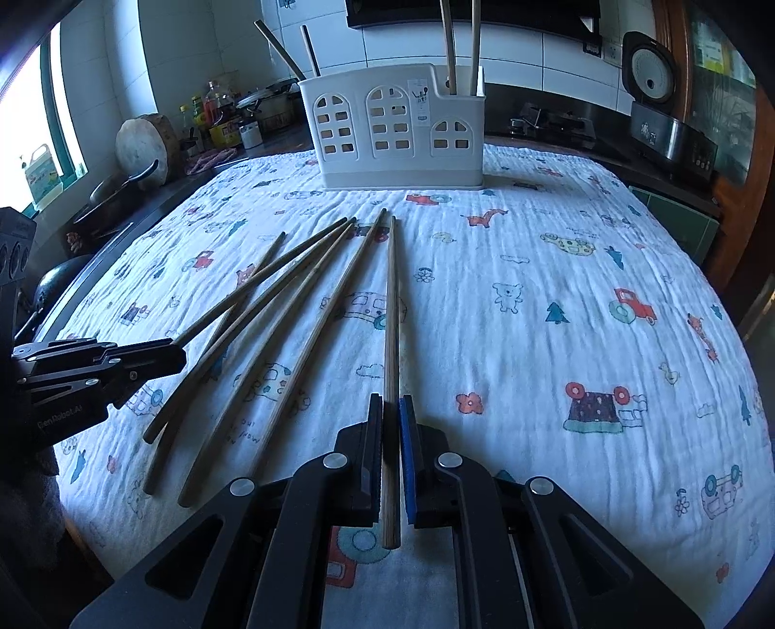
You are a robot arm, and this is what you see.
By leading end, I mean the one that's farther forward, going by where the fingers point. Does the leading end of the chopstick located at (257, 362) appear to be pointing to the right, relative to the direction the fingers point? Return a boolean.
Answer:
true
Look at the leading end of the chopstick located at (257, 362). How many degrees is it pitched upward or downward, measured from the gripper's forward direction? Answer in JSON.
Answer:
{"direction": "up", "degrees": 36}
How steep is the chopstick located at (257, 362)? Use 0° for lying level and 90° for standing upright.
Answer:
1 deg
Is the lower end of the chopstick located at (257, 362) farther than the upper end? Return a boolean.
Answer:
false
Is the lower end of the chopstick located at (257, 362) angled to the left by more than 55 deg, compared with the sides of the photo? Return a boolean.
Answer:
false
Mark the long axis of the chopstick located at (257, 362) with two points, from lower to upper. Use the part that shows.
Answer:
(182, 507) and (351, 226)
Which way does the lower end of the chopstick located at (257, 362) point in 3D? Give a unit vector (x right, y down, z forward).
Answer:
x=-0.29, y=0.71, z=-0.64
